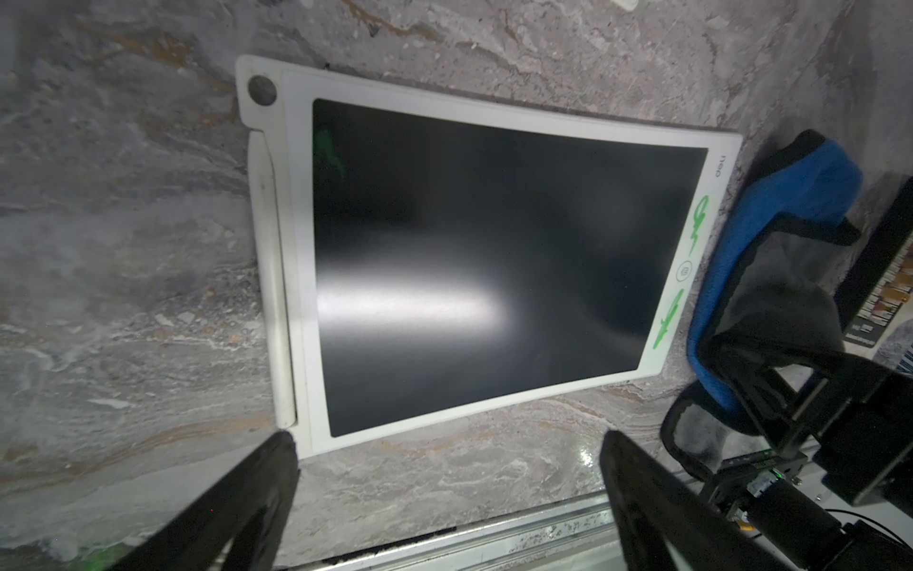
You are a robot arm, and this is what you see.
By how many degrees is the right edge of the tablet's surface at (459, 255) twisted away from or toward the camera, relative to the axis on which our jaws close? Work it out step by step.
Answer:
Normal (right, down, forward): [0.35, 0.39, -0.85]
Line between the fingertips: [1.00, 0.00, 0.02]
Result: Away by 19 deg.
